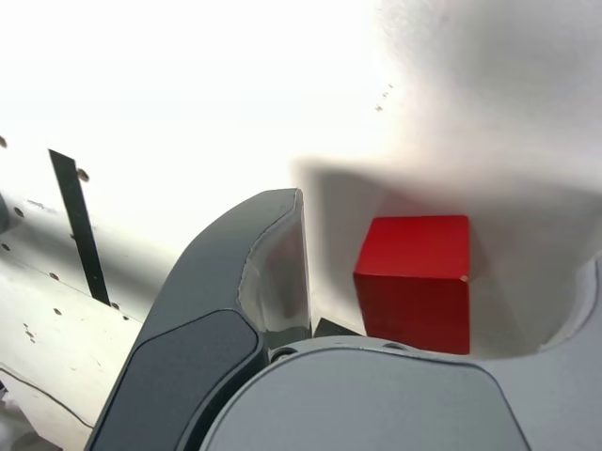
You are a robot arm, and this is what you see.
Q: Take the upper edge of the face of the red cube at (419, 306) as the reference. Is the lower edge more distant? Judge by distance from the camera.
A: yes
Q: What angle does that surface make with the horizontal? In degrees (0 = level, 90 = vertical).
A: 1 deg
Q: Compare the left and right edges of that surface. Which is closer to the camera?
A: right
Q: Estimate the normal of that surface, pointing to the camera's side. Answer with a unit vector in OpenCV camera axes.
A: [-0.35, 0.54, -0.76]
